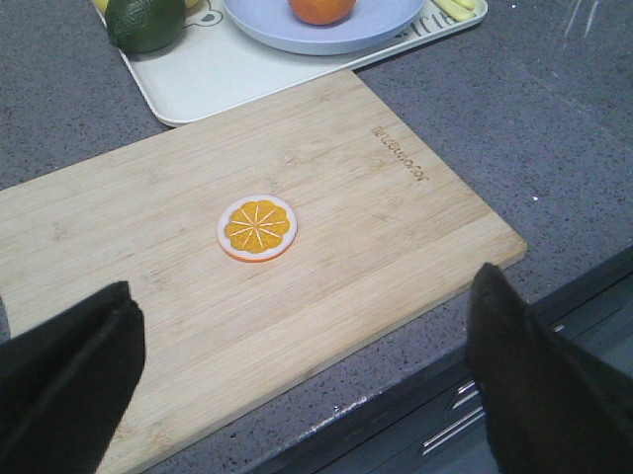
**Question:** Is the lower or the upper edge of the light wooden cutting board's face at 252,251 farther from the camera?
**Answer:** upper

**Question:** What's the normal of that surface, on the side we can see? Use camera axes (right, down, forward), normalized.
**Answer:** (-0.01, -0.57, -0.82)

